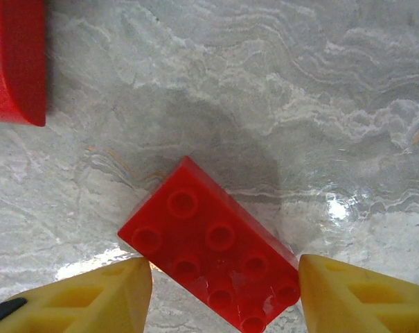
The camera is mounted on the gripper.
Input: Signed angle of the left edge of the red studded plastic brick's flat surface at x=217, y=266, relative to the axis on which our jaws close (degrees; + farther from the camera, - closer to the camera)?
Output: -6
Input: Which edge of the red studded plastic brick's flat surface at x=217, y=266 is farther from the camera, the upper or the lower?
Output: lower
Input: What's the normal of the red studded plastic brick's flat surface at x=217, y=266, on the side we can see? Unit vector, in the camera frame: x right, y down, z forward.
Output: [0.05, 0.24, -0.97]
